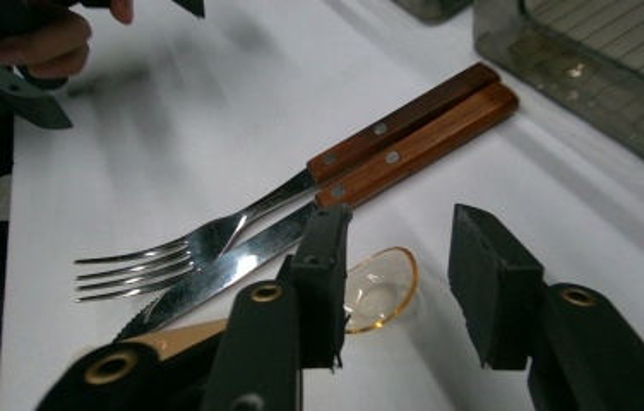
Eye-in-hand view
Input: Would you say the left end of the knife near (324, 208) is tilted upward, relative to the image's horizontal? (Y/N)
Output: N
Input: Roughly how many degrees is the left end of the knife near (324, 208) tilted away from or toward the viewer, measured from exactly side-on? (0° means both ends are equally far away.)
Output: Away by 4 degrees.
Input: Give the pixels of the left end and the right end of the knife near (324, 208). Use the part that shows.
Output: (114, 338) and (512, 91)
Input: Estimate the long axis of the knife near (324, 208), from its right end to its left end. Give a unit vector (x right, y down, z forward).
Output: [-0.85, 0.53, 0.05]
